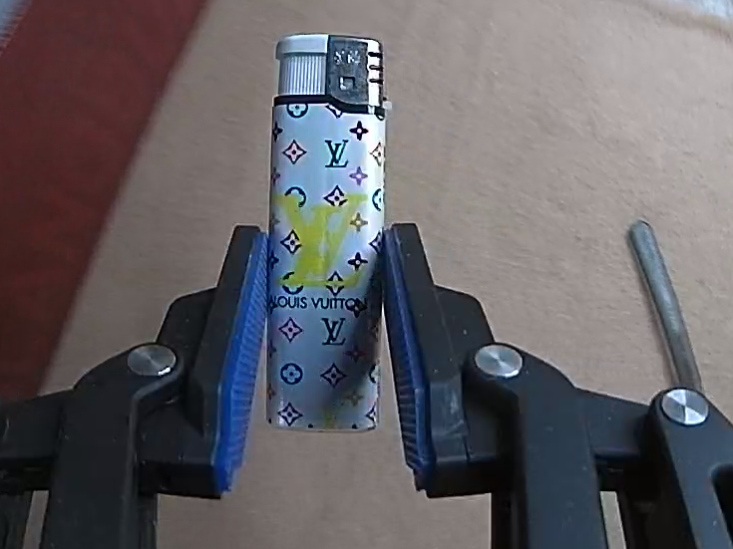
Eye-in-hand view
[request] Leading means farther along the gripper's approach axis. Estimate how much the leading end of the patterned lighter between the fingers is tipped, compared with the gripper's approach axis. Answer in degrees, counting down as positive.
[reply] -65
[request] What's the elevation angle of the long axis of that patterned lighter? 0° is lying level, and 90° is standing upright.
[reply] 15 deg
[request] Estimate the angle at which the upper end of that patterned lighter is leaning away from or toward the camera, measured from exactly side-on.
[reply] Toward the camera by 4 deg
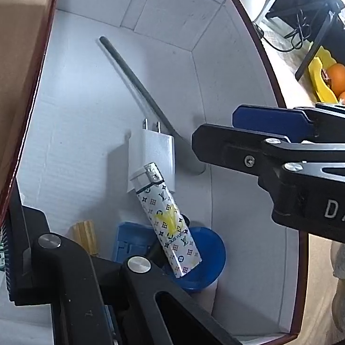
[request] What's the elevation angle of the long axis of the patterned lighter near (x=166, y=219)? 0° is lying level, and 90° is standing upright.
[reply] 4 deg
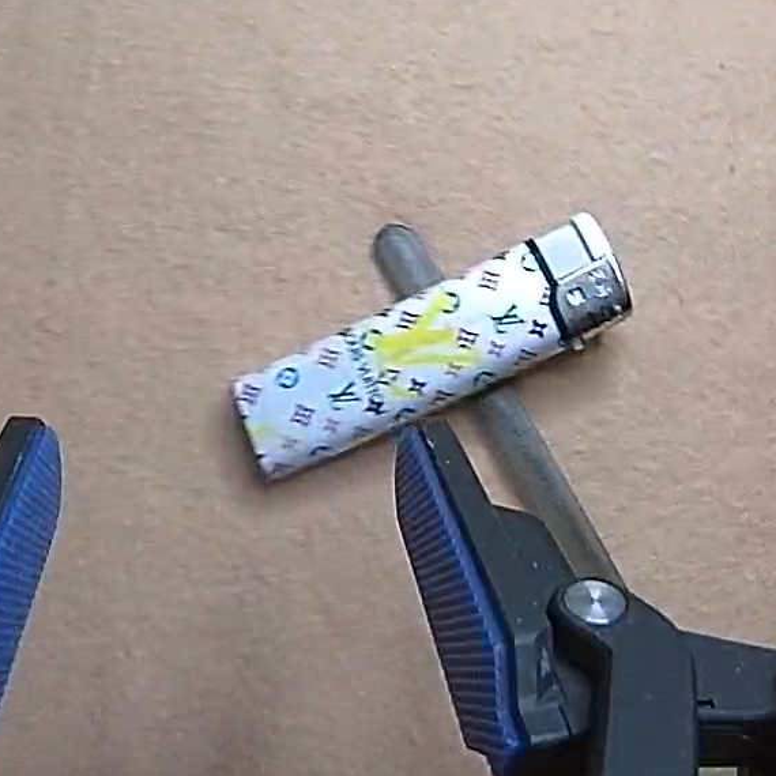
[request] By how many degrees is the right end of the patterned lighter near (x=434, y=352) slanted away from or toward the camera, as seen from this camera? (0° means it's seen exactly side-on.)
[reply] Toward the camera by 1 deg
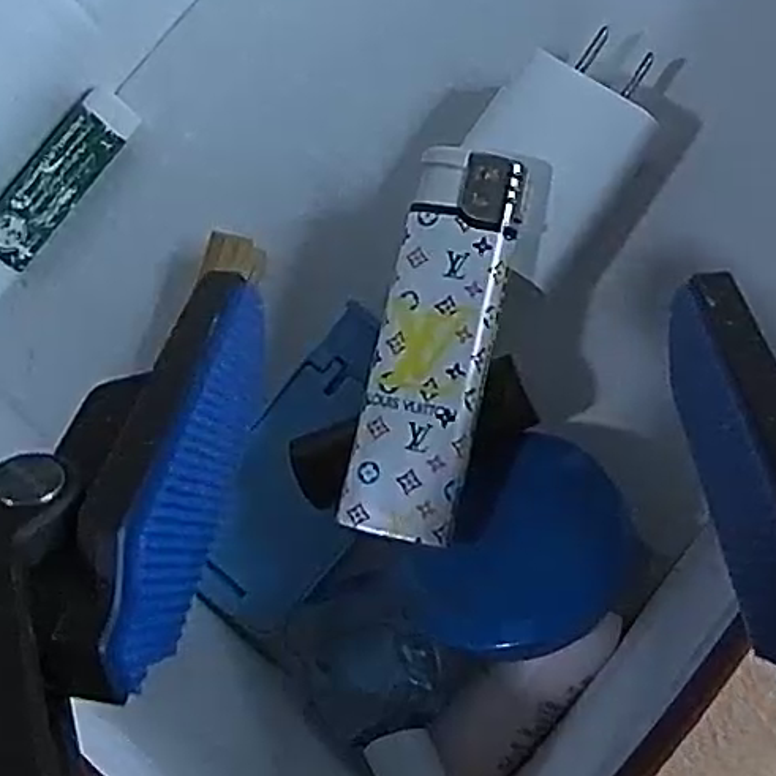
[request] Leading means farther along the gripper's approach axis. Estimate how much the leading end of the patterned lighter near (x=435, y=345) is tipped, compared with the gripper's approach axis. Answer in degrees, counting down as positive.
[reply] -49
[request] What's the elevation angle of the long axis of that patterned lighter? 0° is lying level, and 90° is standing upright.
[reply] 1 deg
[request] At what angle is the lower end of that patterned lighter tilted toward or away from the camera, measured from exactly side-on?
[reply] Toward the camera by 8 deg
